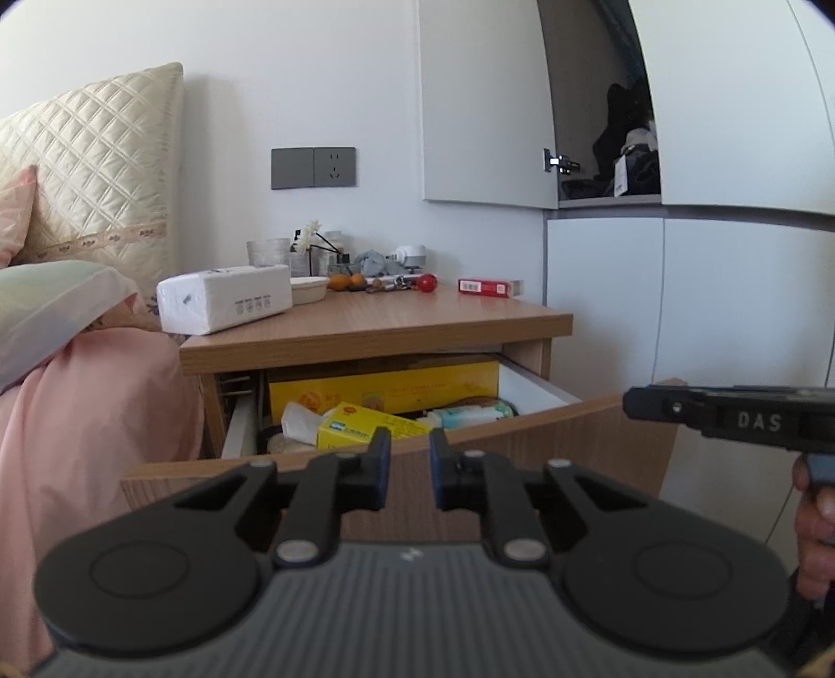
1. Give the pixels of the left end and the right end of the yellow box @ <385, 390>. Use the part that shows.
<269, 396> and <500, 381>
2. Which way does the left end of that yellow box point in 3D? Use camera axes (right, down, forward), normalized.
x=-0.91, y=0.02, z=-0.42
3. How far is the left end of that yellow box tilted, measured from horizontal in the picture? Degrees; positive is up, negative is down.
-4
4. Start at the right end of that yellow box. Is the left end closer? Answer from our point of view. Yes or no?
Yes.
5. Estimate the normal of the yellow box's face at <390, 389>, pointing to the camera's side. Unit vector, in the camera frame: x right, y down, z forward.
x=0.41, y=0.15, z=-0.90
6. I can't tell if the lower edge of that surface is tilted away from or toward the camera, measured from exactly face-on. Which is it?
Away.
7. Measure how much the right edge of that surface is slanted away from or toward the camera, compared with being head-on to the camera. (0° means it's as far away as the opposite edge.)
Away by 21 deg.
